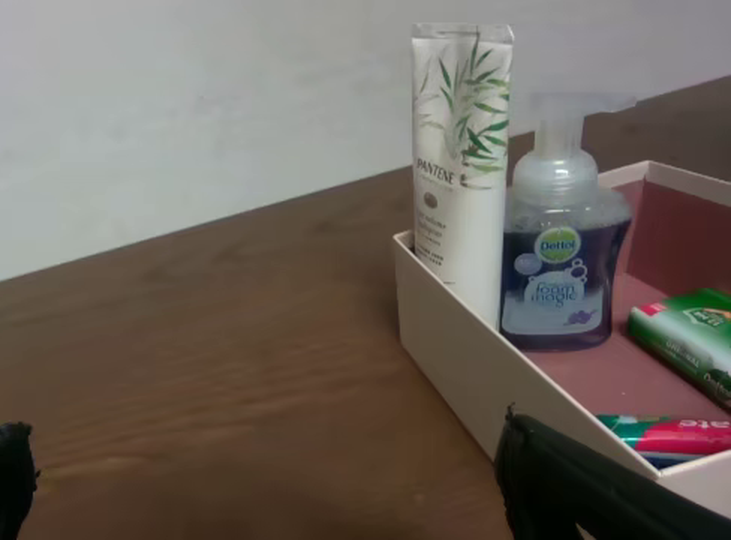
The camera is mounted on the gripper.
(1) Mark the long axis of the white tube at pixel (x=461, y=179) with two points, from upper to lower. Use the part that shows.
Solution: (x=458, y=16) and (x=463, y=328)
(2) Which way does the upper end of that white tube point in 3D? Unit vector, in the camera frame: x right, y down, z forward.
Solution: x=-0.09, y=-0.89, z=-0.44
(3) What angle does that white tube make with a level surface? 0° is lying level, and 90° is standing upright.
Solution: 83 degrees
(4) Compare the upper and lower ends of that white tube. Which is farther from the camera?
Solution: The lower end
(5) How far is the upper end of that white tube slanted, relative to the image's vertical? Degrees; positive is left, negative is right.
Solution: 1
